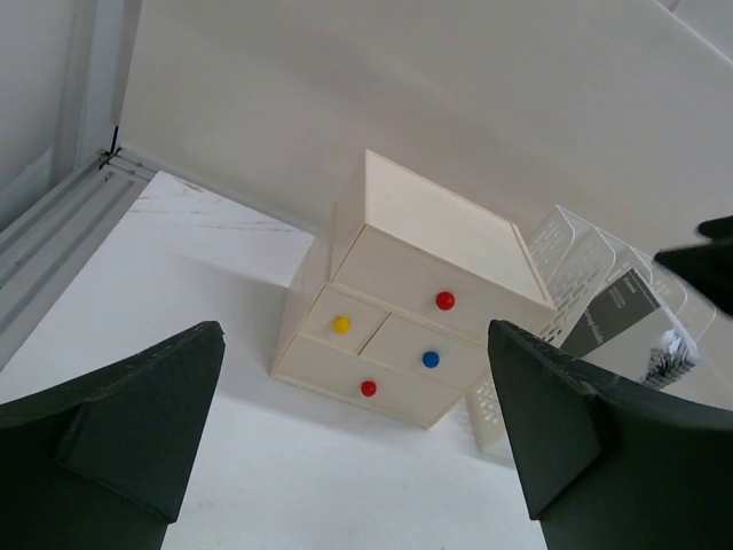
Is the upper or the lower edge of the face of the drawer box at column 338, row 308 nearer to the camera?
the upper edge
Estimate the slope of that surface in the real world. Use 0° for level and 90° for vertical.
90 deg
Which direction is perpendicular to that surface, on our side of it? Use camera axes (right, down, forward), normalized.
x=0.01, y=0.62, z=-0.79
